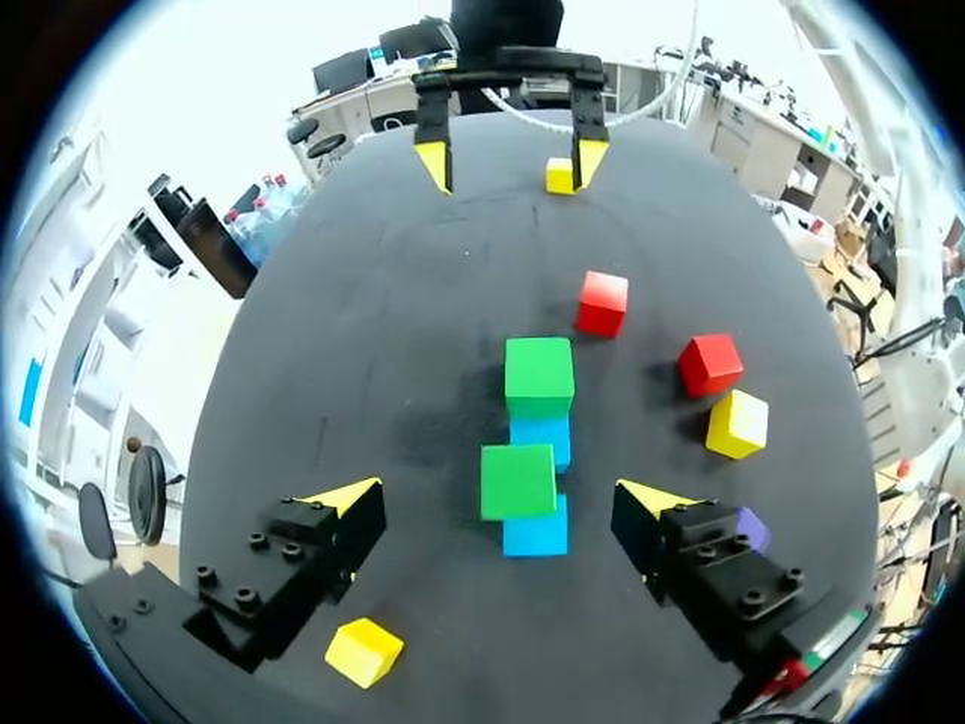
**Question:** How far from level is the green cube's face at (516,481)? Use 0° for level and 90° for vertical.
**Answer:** 0 degrees

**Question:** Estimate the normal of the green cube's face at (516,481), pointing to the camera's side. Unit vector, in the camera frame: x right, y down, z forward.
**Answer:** x=-0.15, y=-0.48, z=-0.86

